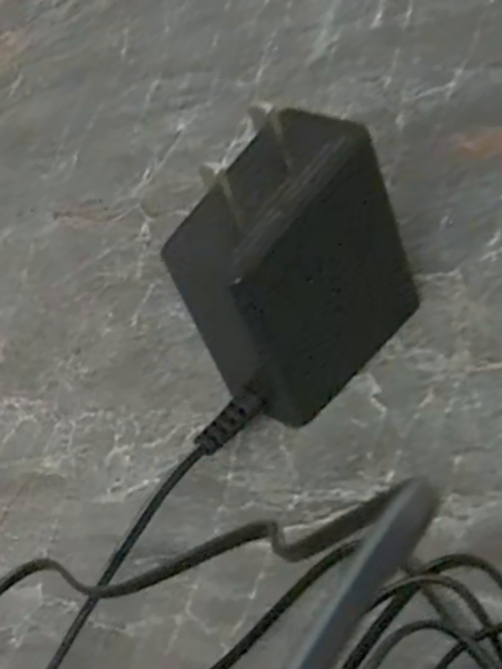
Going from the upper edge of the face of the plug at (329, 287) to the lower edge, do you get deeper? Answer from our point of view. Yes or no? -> yes
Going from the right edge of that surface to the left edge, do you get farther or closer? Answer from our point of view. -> closer
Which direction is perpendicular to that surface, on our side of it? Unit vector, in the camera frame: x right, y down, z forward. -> [0.68, 0.31, -0.66]
